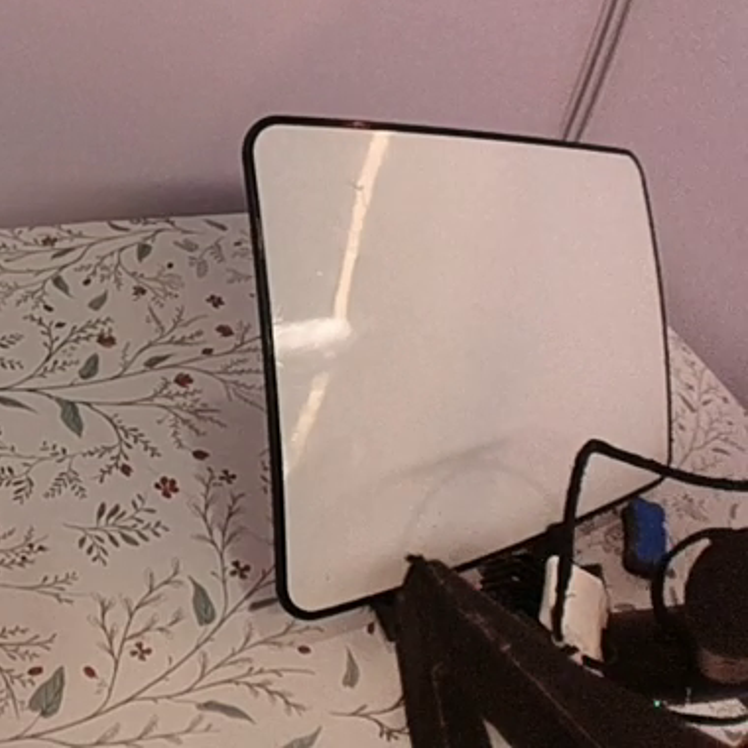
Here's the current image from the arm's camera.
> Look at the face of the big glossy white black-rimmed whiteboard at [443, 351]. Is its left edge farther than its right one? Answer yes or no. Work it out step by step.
Normal (right, down, forward): (0.58, 0.00, -0.81)
Result: no
